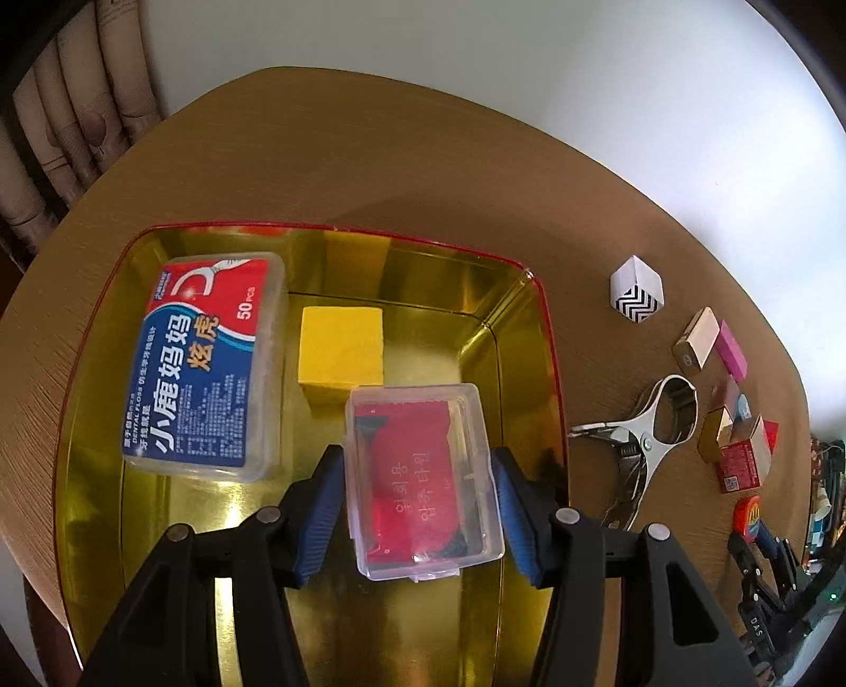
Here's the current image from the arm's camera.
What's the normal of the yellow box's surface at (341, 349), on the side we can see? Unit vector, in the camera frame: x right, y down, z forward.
(0.21, -0.37, -0.91)

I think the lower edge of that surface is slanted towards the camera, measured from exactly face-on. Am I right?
yes

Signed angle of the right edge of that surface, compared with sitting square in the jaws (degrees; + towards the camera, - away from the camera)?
-10

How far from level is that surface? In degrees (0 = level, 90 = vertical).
3 deg

